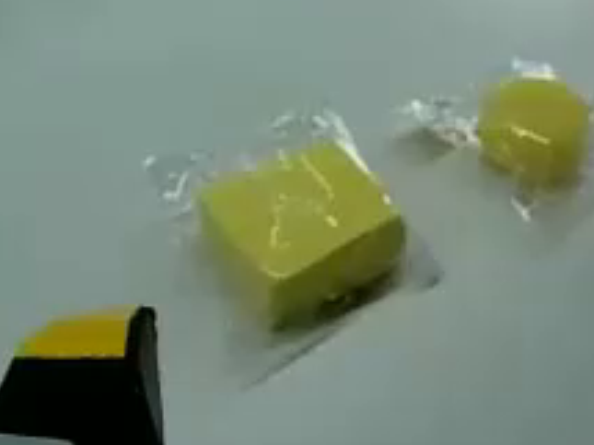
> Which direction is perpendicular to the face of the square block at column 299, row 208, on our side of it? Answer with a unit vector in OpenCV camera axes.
[0.01, -0.66, -0.75]
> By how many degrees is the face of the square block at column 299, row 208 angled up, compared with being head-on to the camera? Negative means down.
42
